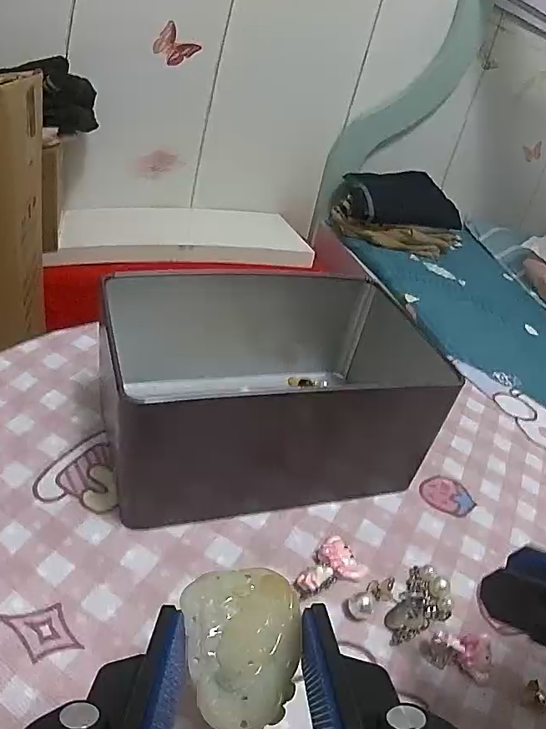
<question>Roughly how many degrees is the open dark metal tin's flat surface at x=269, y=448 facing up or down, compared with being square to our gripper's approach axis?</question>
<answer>Down by 37 degrees.</answer>
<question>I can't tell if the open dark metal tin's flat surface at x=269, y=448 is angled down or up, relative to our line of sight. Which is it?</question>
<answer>Down.</answer>
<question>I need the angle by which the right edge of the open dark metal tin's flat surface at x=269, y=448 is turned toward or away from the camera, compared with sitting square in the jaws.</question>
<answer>Away by 16 degrees.</answer>
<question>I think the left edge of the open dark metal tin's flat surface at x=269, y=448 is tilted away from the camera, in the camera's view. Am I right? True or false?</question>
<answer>False.</answer>
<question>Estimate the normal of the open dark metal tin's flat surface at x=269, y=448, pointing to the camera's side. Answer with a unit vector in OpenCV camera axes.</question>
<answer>x=0.32, y=0.59, z=-0.74</answer>
